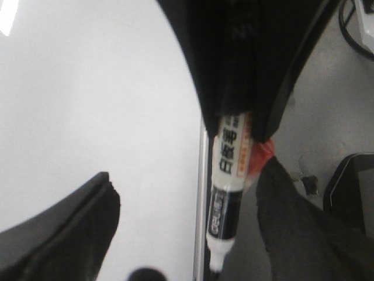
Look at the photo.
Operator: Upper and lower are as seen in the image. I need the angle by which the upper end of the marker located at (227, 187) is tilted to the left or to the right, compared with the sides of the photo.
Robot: 8 degrees right
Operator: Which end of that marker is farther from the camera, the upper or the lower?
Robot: lower
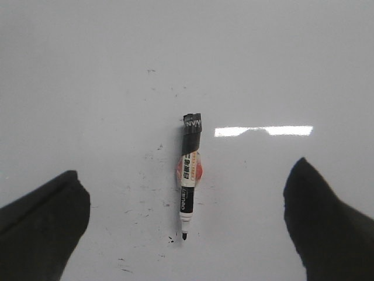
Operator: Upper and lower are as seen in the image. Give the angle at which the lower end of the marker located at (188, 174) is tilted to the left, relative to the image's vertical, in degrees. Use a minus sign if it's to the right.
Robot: 4
